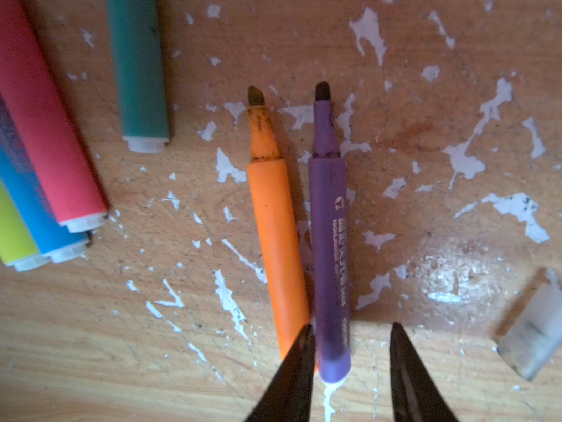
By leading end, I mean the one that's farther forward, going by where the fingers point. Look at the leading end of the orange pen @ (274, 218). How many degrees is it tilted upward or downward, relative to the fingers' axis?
74 deg up
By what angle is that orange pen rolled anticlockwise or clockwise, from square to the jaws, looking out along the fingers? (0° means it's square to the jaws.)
7 deg anticlockwise
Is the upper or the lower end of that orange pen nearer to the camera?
upper
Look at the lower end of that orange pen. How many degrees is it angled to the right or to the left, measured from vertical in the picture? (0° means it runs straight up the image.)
10 deg right
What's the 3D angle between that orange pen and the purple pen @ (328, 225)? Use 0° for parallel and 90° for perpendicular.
5 deg
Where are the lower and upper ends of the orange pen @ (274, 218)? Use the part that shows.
(298, 352) and (251, 86)
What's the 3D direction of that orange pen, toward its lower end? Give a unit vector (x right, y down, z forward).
(0.17, 0.97, 0.18)
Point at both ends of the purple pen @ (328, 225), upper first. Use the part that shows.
(321, 82) and (337, 383)
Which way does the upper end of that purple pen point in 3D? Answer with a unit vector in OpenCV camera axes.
(-0.09, -0.98, -0.20)
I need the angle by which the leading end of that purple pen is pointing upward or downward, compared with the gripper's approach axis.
74 deg up
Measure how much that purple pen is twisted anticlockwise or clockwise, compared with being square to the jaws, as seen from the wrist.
2 deg anticlockwise
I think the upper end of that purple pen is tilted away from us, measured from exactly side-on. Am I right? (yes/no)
no
